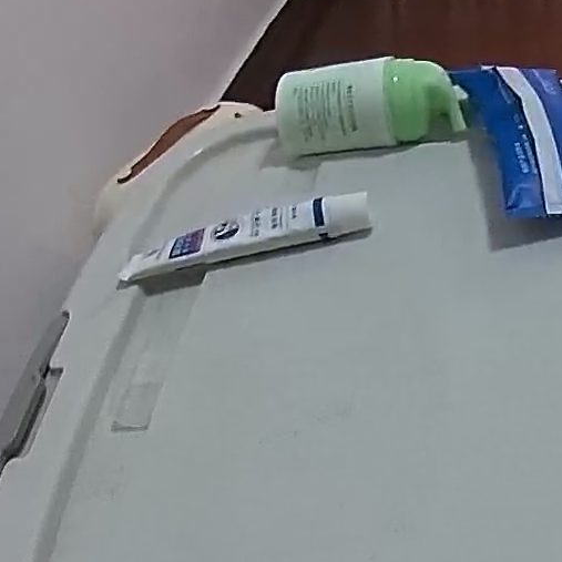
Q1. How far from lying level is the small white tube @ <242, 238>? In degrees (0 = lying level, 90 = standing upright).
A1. 2 degrees

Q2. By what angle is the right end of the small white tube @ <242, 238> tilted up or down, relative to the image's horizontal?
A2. 14 degrees up

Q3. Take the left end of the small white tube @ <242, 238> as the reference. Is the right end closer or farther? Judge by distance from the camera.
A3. closer

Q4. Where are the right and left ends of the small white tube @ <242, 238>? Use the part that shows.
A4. <370, 209> and <116, 273>

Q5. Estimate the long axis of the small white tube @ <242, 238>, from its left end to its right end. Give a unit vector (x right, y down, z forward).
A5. x=0.95, y=-0.20, z=-0.24

